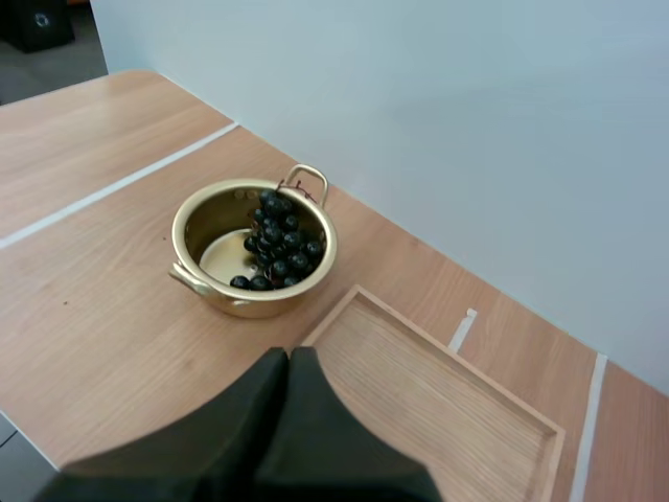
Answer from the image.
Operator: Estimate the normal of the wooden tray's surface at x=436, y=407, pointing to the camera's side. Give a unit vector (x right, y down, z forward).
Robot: (0.21, -0.63, -0.75)
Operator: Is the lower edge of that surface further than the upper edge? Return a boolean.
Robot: false
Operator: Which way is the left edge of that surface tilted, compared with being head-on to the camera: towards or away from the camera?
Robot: towards the camera
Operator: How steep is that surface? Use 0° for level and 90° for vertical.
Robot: 1 deg
